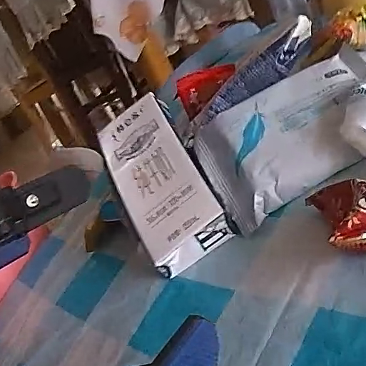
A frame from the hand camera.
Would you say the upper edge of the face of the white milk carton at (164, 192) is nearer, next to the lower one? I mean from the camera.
No.
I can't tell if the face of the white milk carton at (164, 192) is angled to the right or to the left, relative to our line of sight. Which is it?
Left.
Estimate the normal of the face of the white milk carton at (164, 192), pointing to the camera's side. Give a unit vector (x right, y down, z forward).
(-0.44, -0.45, -0.77)
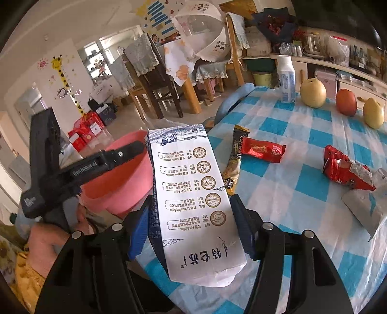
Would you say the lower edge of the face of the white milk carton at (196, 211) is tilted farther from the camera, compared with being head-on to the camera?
No.
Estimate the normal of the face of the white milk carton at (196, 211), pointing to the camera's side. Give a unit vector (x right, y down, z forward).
(0.04, -0.52, -0.85)
